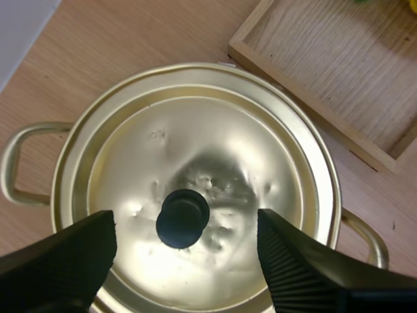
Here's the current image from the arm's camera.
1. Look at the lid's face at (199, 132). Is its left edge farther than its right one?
Yep.
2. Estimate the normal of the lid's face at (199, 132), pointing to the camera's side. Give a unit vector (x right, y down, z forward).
(-0.12, 0.02, -0.99)
